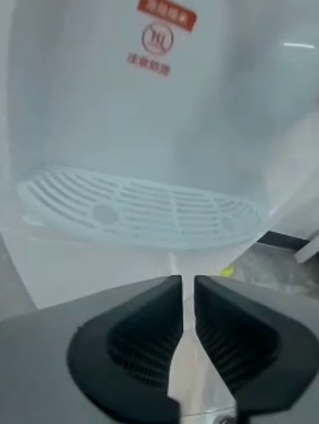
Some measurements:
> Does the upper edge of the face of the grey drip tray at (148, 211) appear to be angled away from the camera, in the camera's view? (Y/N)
Y
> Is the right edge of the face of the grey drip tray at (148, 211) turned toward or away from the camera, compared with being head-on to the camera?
away
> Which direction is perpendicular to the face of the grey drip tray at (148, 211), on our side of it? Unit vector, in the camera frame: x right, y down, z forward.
(0.35, -0.50, -0.79)
